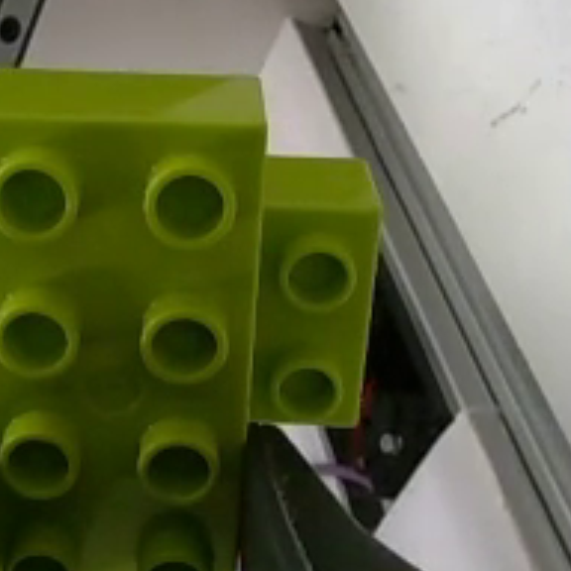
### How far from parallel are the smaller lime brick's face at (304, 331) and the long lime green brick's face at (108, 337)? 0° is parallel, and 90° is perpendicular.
3 degrees.

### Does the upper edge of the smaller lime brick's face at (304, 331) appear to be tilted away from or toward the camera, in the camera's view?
Toward.

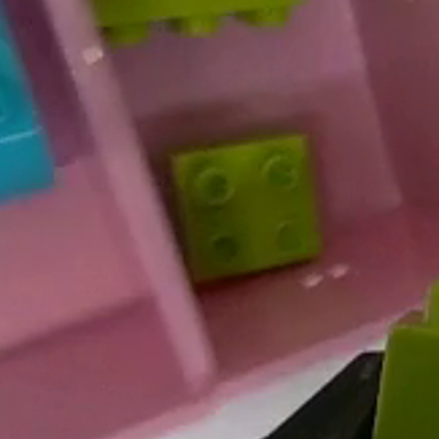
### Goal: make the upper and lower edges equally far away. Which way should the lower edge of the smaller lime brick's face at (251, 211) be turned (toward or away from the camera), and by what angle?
Turn it 9 degrees toward the camera.

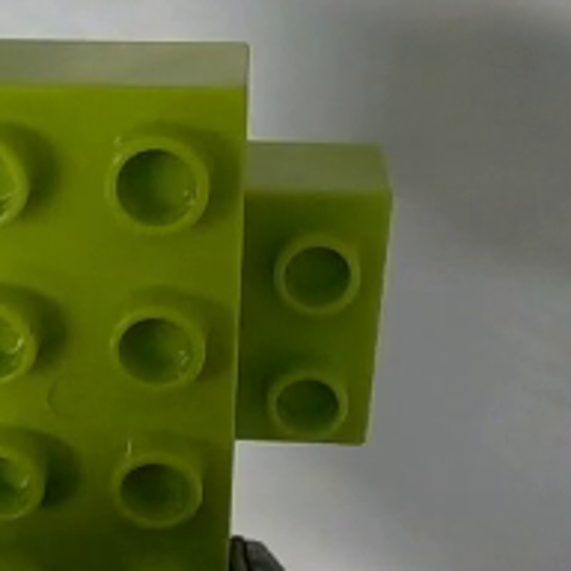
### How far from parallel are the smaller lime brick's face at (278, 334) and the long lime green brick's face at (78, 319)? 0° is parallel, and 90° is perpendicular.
2 degrees.

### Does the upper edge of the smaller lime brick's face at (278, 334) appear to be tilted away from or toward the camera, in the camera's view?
Toward.

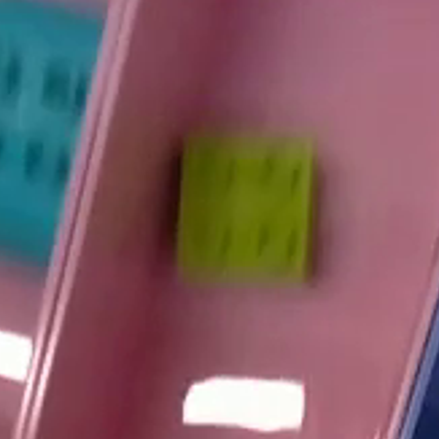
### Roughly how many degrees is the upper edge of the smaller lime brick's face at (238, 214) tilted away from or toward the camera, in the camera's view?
8 degrees away.

